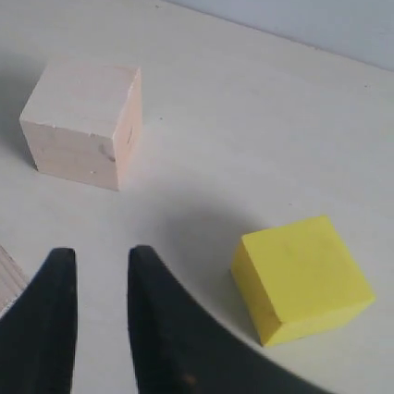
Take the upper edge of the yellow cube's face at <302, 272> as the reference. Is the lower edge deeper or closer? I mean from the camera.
Closer.

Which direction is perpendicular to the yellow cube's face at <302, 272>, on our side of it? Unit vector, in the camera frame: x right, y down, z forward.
x=0.06, y=-0.48, z=-0.87

